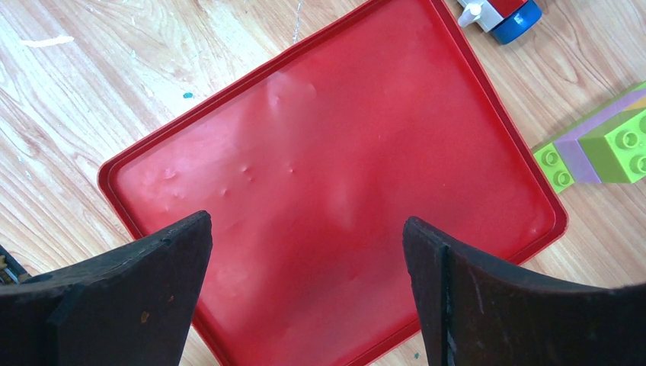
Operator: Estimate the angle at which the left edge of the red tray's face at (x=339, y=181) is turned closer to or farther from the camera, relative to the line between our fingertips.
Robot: 4 deg closer
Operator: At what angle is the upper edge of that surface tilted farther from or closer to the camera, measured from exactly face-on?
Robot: 1 deg closer
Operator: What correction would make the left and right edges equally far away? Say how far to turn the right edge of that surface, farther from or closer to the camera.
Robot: Turn it 6 deg closer to the camera
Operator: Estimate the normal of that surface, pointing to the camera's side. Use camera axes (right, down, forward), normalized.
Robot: x=0.06, y=0.03, z=-1.00
